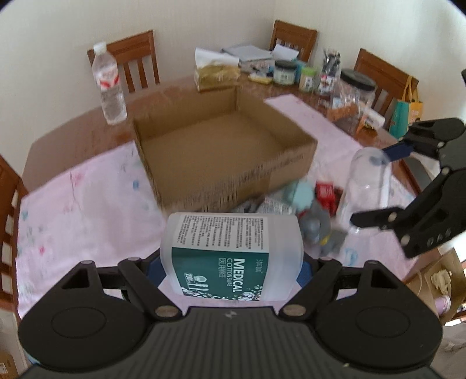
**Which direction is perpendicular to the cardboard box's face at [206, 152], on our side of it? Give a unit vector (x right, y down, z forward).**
(0.00, -0.65, -0.76)

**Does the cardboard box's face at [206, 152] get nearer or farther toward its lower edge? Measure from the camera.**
nearer

